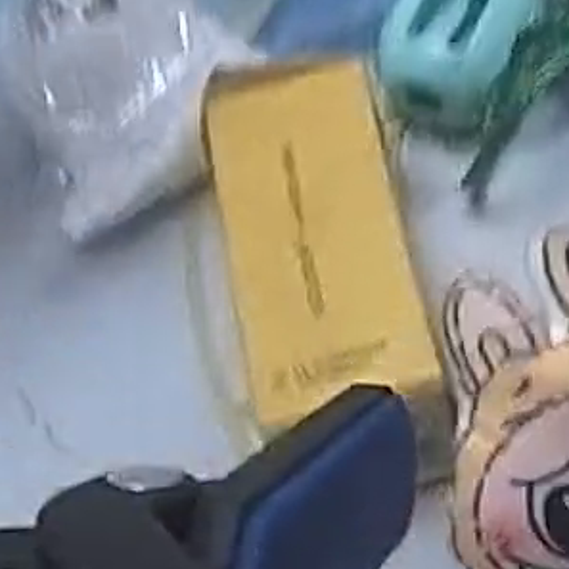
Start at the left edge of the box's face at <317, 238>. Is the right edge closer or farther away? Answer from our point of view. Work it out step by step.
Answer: Normal (right, down, forward): x=-0.29, y=-0.53, z=-0.79
Result: closer
